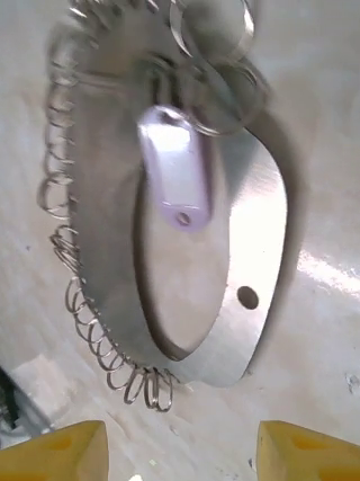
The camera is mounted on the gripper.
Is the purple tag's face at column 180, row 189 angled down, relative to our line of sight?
Yes
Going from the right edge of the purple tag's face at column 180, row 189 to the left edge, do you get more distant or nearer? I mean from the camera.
More distant
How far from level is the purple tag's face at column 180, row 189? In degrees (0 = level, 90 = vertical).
27 degrees
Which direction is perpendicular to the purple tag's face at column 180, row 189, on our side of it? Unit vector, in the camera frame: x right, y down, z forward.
[-0.40, 0.64, -0.65]
